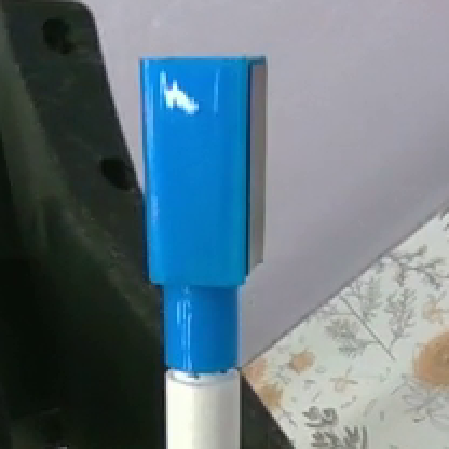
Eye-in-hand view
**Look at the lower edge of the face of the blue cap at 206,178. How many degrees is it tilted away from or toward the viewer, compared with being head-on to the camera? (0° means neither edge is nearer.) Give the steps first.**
Normal (right, down, forward): (-0.06, 0.17, -0.98)
Result: Away by 7 degrees

